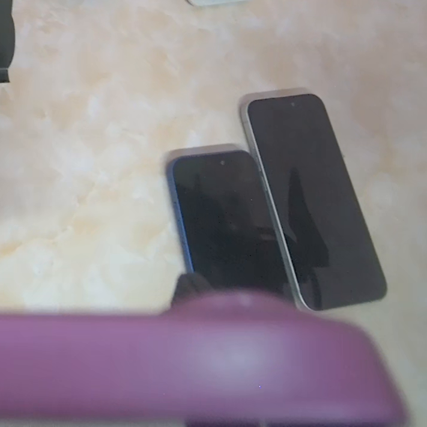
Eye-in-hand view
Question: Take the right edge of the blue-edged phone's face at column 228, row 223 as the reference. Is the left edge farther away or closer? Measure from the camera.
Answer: Closer.

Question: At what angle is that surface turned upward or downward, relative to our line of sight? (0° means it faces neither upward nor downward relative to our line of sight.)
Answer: Up by 3 degrees.

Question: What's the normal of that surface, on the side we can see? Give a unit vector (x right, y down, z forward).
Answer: x=0.50, y=-0.05, z=-0.86

